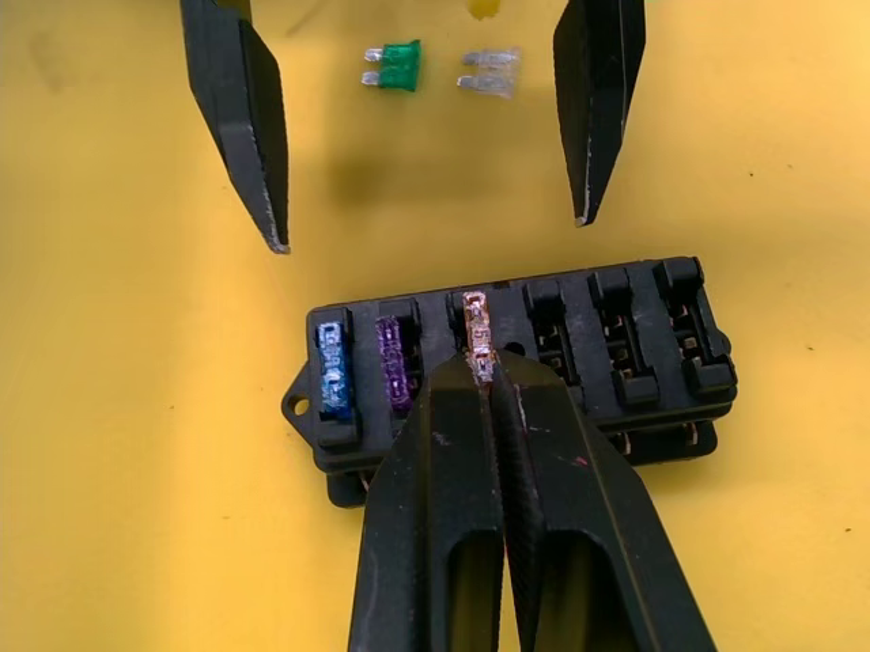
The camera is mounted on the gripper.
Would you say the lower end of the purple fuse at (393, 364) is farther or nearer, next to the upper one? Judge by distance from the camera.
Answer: nearer
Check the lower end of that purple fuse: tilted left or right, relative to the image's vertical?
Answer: right
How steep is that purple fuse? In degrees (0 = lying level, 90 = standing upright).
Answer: 3 degrees
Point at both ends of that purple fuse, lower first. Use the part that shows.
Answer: (402, 412) and (385, 316)
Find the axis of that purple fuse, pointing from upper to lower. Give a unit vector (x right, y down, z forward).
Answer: x=0.20, y=0.94, z=-0.28
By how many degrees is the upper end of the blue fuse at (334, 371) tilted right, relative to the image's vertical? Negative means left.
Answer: -5
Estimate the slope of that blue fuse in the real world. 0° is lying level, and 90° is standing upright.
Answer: 10 degrees
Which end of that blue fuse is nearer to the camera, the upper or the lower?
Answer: the lower end
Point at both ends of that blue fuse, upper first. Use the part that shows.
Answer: (329, 322) and (338, 420)
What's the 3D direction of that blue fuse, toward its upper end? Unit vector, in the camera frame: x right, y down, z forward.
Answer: x=-0.18, y=-0.85, z=0.49
